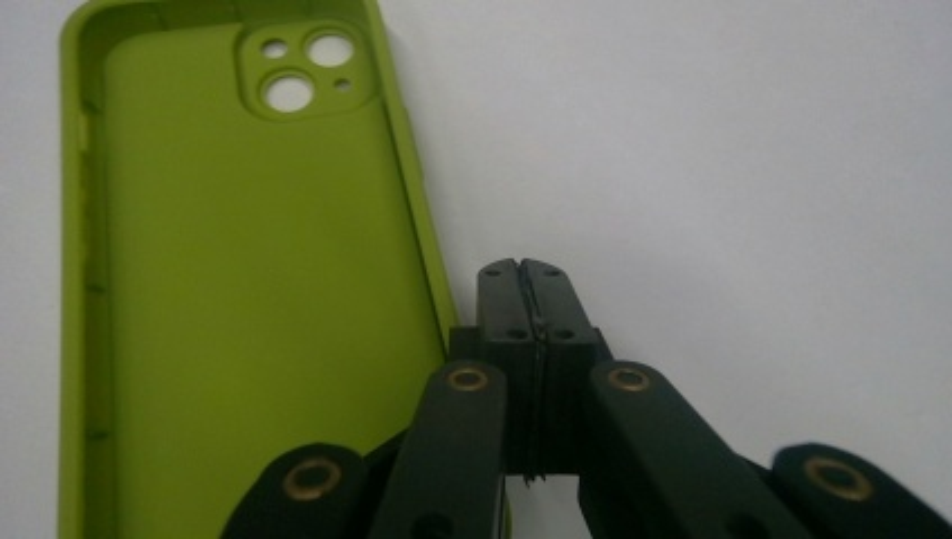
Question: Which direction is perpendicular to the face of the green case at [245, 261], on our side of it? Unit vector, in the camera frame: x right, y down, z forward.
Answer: [0.10, -0.34, -0.94]

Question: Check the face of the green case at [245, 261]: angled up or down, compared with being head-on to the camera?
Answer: Up.

